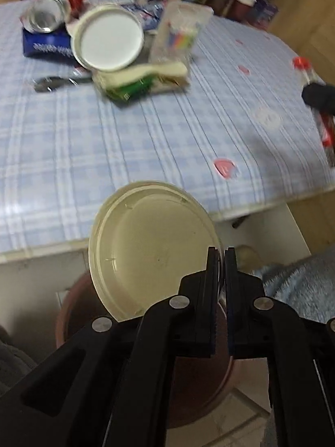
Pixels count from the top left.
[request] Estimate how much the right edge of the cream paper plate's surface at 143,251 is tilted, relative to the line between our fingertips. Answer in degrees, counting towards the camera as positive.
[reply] -1
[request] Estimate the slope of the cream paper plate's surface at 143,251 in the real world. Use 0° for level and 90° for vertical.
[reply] 35°.
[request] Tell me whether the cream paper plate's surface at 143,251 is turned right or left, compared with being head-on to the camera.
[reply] Left.
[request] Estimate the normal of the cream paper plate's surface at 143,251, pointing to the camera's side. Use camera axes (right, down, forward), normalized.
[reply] x=-0.18, y=0.00, z=-0.98
